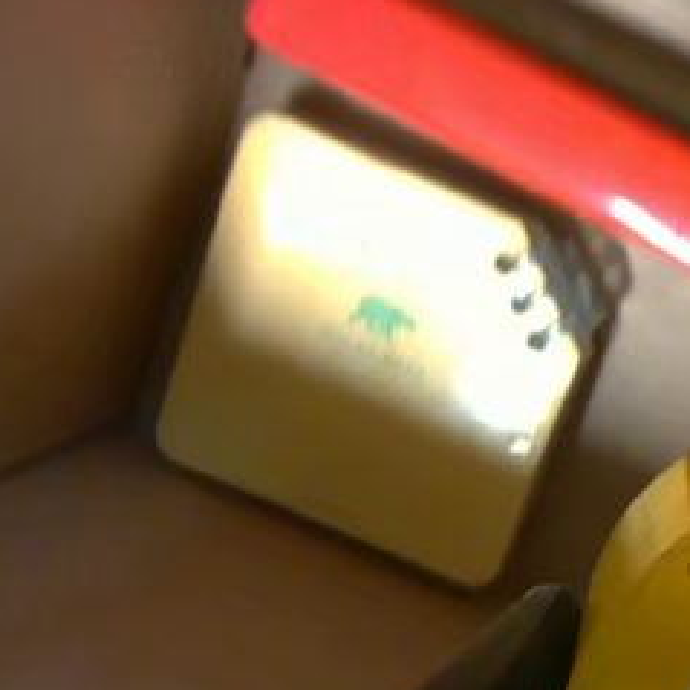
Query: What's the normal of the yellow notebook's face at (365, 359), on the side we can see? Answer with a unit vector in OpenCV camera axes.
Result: x=-0.48, y=0.23, z=-0.84
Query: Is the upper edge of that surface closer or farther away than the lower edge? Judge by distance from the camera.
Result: closer
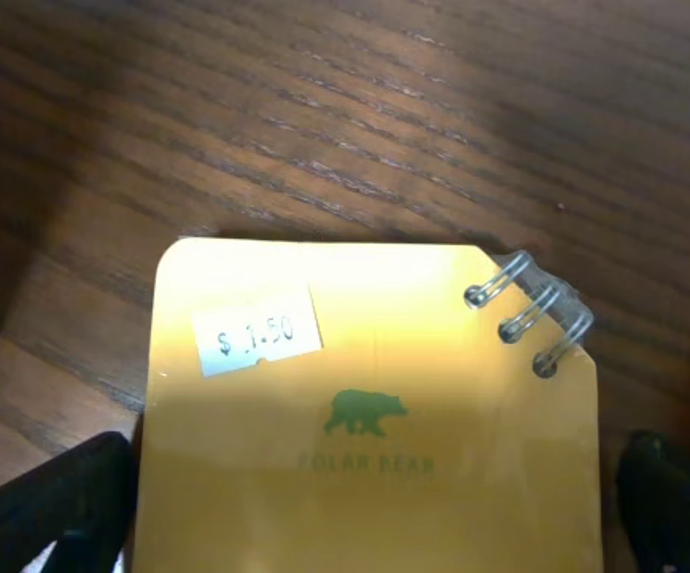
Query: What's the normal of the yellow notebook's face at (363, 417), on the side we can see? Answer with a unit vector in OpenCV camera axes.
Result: x=-0.02, y=-0.17, z=-0.99
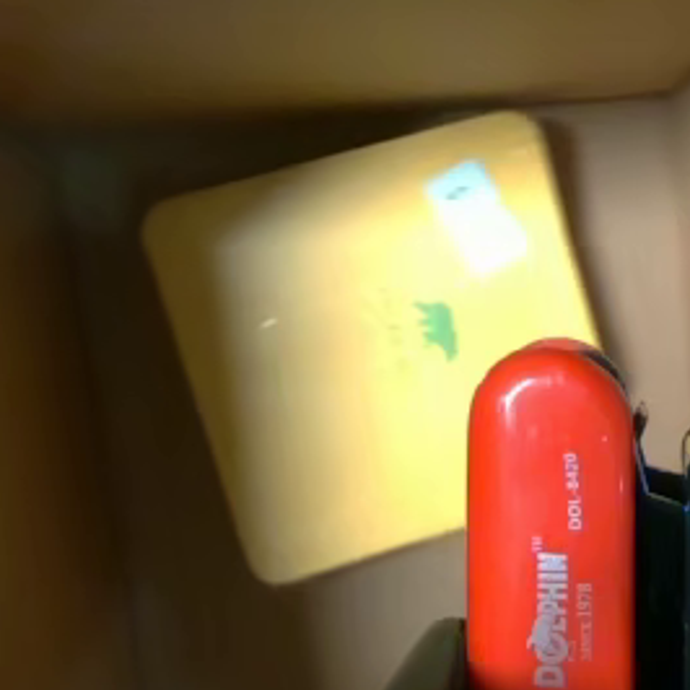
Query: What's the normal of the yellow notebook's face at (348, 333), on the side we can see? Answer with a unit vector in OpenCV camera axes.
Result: x=-0.18, y=0.05, z=-0.98
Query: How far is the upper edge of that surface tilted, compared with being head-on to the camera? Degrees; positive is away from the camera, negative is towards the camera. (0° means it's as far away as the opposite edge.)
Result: -2
